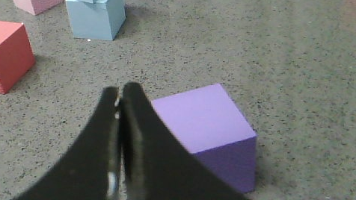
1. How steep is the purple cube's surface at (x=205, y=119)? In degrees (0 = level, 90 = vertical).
1 degree
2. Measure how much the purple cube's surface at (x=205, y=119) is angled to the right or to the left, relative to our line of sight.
0 degrees
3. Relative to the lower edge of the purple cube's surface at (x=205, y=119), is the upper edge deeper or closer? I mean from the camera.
Deeper
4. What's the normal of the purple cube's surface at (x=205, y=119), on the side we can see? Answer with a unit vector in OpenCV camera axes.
[-0.04, -0.72, -0.69]
